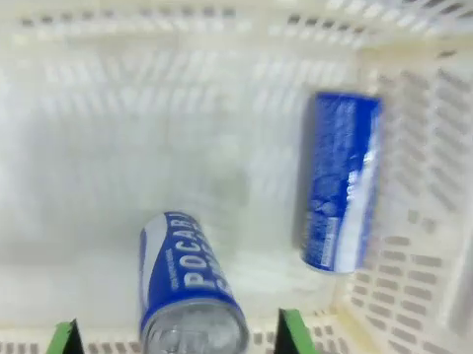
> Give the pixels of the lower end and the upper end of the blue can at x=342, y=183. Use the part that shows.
x=328, y=271 and x=349, y=93
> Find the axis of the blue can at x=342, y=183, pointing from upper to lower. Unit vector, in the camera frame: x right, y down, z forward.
[-0.06, 0.98, 0.18]
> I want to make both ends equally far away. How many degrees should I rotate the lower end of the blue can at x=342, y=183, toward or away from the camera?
turn it toward the camera by 10 deg
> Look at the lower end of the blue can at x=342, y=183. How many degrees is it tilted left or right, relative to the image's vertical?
left by 7 deg
